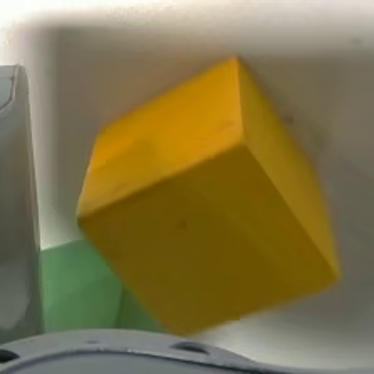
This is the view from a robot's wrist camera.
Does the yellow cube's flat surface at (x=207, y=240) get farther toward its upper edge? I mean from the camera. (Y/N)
N
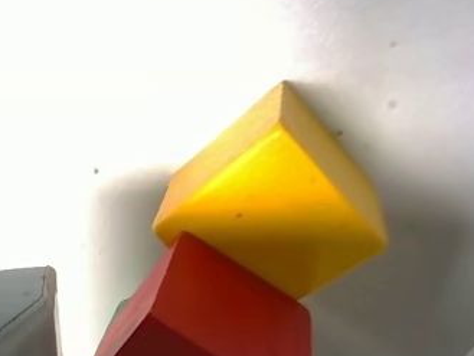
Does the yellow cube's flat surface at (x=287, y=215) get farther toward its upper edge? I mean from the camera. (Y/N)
N
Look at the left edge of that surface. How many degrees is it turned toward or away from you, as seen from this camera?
0°
